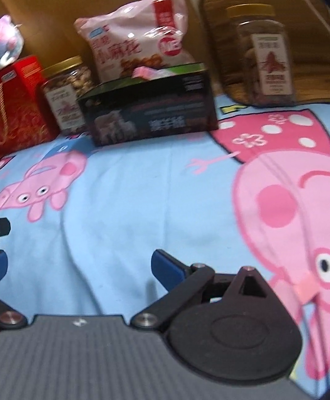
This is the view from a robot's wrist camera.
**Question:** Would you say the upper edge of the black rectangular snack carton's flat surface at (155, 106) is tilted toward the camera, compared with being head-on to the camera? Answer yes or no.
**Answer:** yes

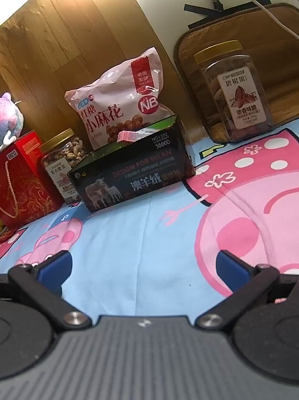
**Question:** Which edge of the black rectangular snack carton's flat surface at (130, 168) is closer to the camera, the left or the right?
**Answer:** the right edge

